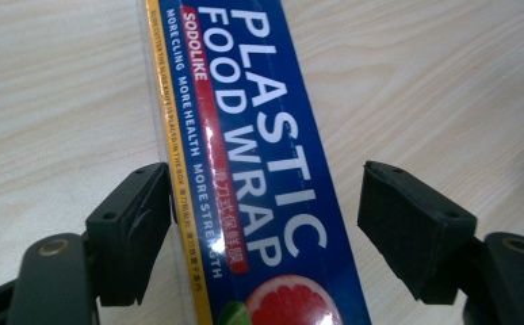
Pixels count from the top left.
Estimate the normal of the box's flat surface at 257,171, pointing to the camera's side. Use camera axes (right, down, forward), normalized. (0.34, -0.28, -0.90)
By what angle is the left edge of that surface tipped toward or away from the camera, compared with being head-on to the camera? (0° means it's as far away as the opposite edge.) 19 degrees toward the camera
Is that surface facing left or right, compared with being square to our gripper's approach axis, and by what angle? 18 degrees right
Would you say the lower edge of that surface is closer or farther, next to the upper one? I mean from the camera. Closer
